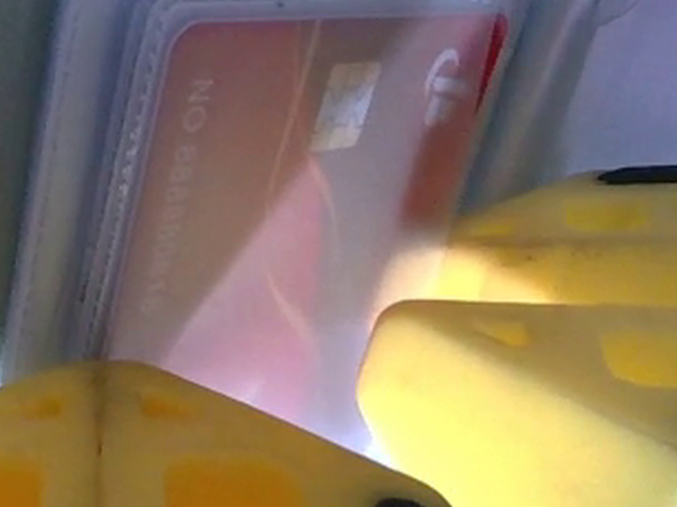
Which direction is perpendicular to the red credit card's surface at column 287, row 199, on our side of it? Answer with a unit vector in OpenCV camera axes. (0.69, 0.49, -0.54)
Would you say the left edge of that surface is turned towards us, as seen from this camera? Yes
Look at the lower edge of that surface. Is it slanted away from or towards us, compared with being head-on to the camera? Away
